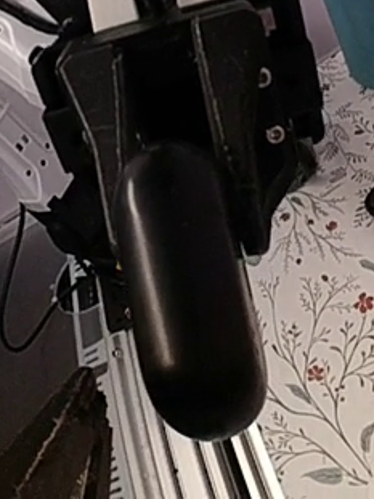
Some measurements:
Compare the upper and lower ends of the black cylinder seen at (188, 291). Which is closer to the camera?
lower

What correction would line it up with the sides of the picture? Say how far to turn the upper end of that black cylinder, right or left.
turn it right by 11°

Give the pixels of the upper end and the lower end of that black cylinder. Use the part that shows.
(162, 143) and (219, 439)

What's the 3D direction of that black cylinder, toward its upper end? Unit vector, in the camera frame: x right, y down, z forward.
(-0.18, -0.96, 0.22)

